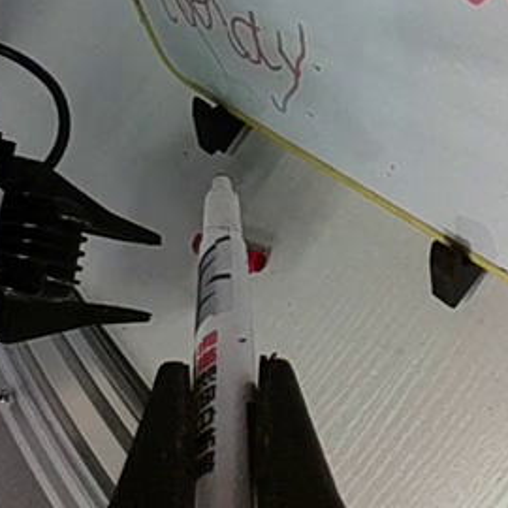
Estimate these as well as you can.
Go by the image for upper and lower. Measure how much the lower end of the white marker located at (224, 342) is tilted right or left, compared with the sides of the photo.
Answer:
0 deg
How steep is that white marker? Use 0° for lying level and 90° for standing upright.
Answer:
35 deg
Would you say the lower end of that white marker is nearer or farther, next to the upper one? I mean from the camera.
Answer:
nearer
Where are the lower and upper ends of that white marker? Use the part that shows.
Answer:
(224, 507) and (224, 177)
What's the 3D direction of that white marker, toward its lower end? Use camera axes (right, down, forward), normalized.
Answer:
(0.04, 0.52, -0.85)
